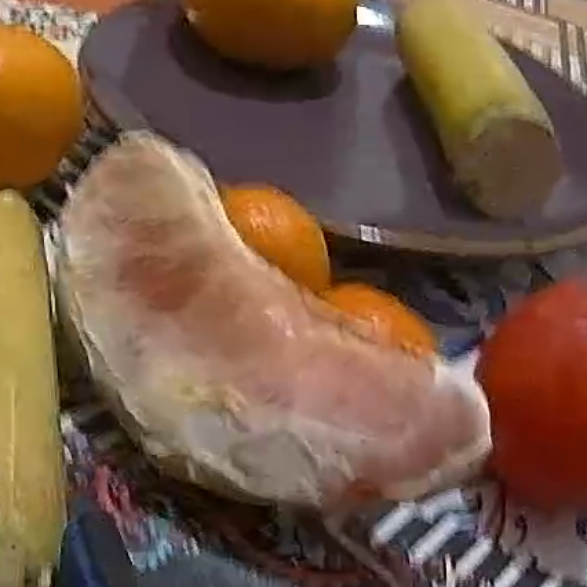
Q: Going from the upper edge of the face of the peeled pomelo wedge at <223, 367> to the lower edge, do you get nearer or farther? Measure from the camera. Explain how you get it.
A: Normal (right, down, forward): (-0.25, -0.35, -0.90)
Result: nearer
